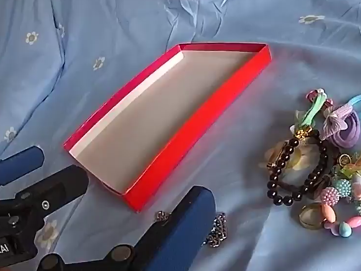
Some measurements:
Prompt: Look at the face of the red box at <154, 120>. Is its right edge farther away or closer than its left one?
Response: closer

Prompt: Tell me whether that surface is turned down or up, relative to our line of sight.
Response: up

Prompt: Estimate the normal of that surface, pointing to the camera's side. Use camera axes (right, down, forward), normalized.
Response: (-0.44, -0.72, -0.53)

